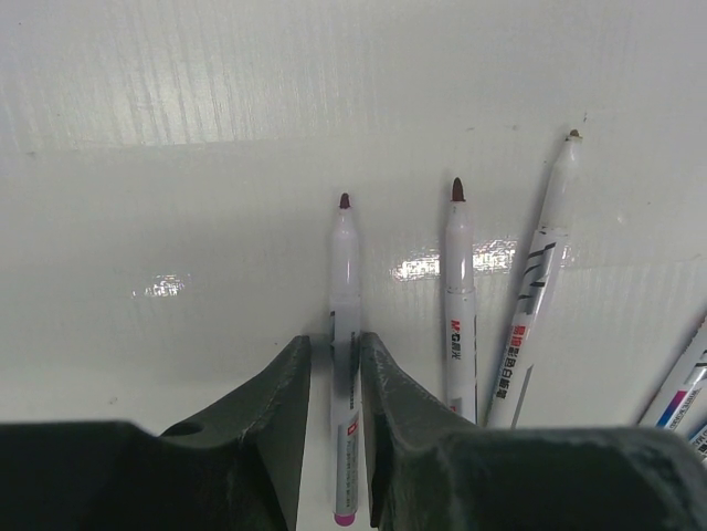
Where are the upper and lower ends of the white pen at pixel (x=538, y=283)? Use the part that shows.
(x=576, y=130) and (x=499, y=430)
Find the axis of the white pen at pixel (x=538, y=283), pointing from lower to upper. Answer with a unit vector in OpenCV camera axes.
[0.09, -0.94, -0.34]
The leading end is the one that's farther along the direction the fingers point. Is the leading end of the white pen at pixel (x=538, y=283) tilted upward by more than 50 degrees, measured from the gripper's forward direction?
yes
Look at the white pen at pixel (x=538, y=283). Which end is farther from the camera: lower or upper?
lower
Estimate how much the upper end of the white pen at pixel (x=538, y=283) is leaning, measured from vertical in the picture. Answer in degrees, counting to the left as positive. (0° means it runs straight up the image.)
-14
